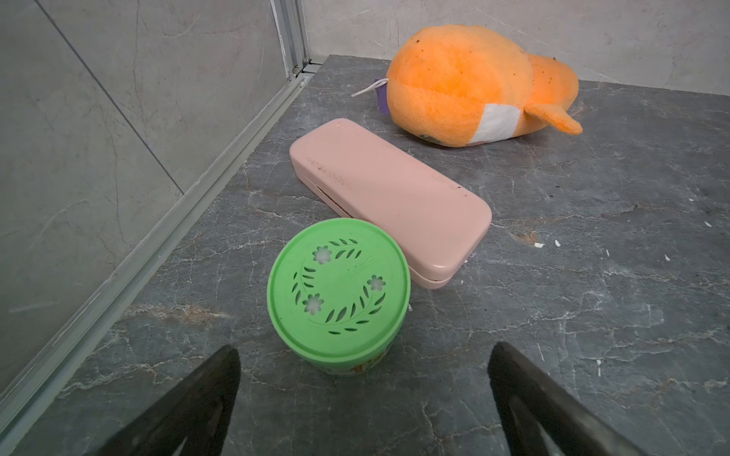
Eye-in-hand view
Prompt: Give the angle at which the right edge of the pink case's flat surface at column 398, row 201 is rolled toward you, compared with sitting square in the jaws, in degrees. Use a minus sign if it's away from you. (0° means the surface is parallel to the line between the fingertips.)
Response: 2

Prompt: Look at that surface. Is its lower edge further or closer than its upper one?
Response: closer

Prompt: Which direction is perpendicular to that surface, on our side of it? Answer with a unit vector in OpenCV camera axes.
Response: x=-0.03, y=-0.57, z=-0.82

